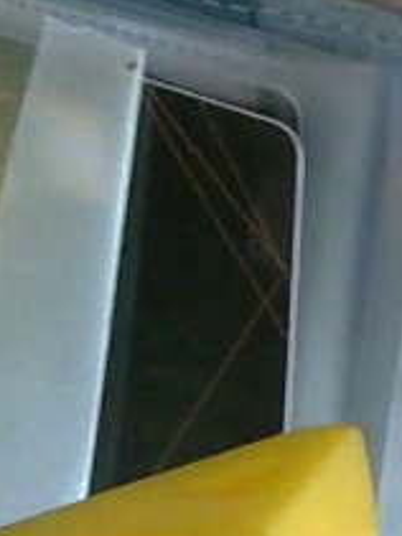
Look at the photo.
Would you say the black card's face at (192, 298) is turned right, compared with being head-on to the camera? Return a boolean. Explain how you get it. Normal (right, down, forward): [-0.51, 0.45, -0.73]
Result: False
